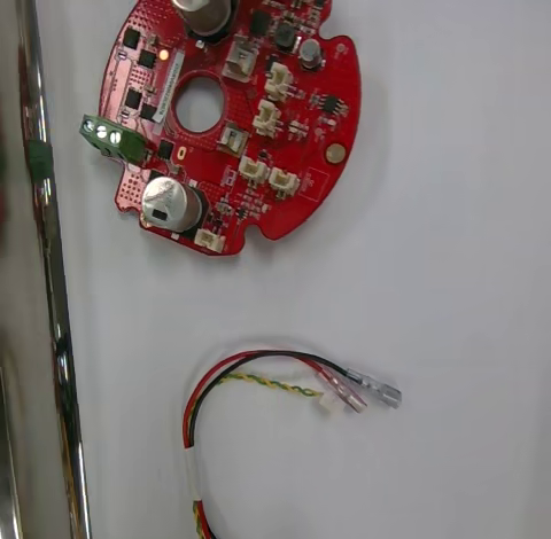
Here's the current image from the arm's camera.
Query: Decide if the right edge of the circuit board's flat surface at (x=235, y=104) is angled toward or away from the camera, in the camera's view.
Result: toward
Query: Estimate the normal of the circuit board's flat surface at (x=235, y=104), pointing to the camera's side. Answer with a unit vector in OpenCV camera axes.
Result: (-0.19, -0.02, -0.98)
